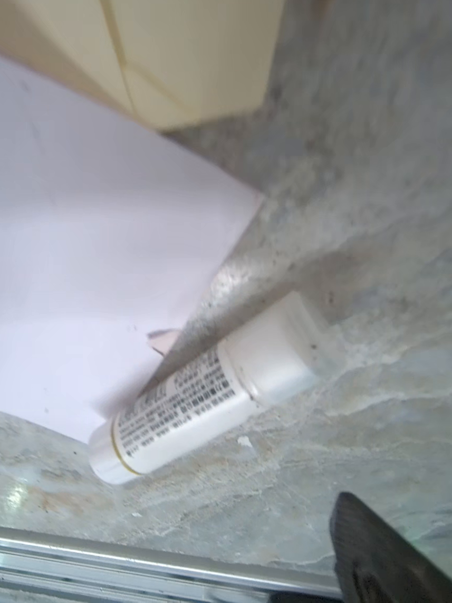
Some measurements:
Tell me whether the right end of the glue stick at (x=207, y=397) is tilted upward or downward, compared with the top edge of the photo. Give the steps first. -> Ends: right (x=323, y=322); left (x=93, y=471)
Result: Upward.
